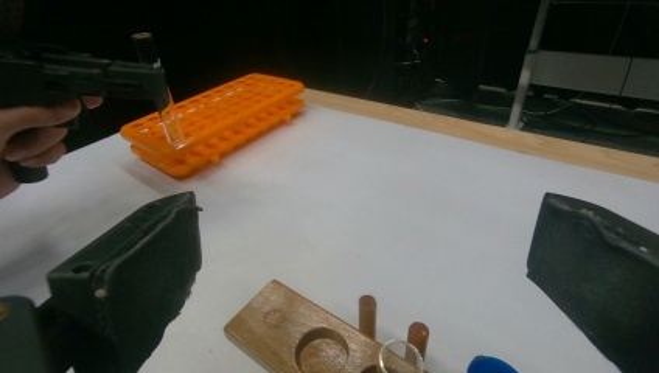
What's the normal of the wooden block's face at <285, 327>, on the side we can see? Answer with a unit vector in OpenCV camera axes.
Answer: [-0.08, -0.81, -0.58]
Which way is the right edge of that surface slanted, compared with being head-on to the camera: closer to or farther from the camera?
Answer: Closer to the camera.
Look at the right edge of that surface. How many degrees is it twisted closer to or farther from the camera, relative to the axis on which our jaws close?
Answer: Closer to the camera by 5 deg.
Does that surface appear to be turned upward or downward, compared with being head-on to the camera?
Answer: Upward.
